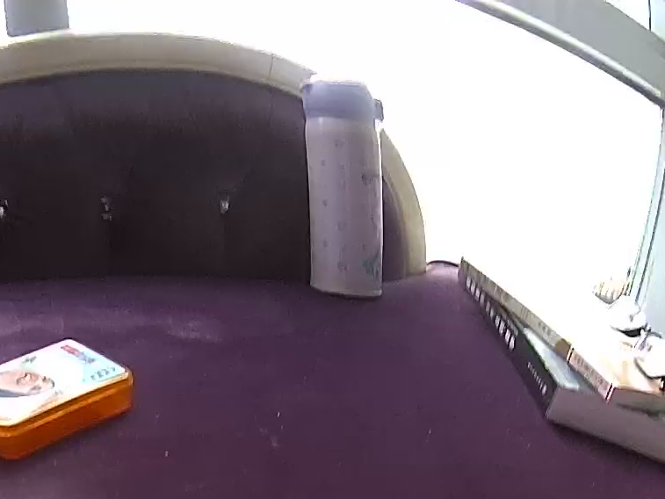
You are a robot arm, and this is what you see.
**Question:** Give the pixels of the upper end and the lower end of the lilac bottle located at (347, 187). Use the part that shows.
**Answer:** (337, 78) and (349, 298)

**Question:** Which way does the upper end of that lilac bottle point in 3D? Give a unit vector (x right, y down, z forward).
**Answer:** [0.04, -1.00, -0.06]

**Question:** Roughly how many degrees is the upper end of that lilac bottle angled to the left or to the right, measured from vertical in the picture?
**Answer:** 3° left

